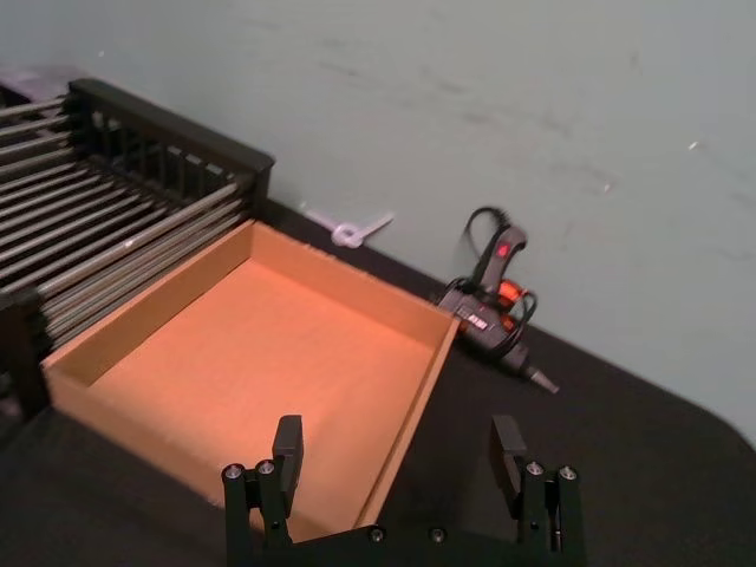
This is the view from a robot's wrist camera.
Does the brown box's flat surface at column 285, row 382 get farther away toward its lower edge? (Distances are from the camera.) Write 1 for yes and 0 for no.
0
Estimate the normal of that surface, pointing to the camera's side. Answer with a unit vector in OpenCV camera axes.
[0.24, -0.76, -0.60]
